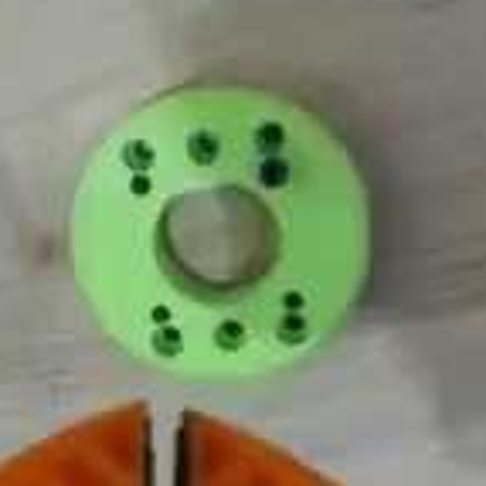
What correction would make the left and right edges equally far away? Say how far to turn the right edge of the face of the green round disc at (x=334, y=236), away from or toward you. Turn it 1° away from me.
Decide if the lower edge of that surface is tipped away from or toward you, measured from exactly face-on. Away.
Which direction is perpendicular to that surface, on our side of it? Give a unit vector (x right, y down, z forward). x=-0.08, y=0.23, z=-0.97
